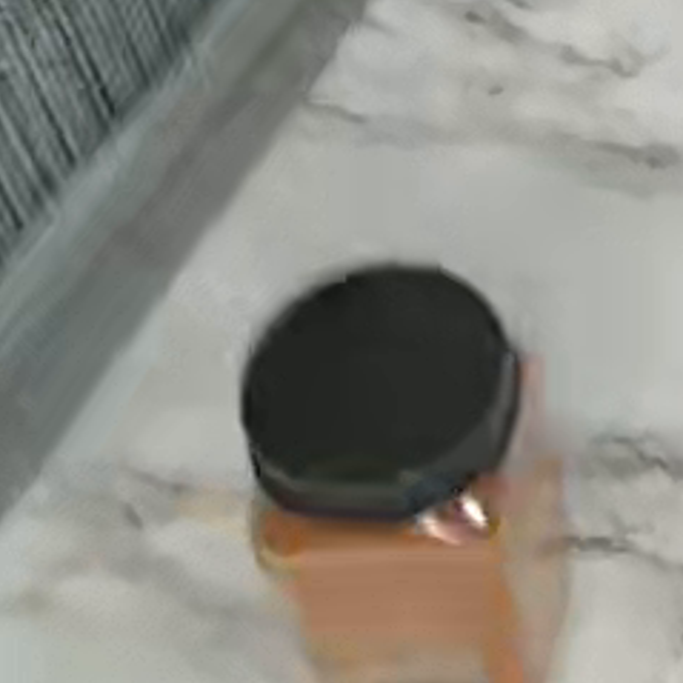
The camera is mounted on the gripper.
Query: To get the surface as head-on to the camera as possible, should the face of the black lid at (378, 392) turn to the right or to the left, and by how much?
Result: turn it 11 degrees to the right
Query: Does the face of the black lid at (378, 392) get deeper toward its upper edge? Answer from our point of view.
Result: yes
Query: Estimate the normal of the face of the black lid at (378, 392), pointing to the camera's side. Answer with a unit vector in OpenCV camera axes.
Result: (-0.18, -0.45, -0.87)
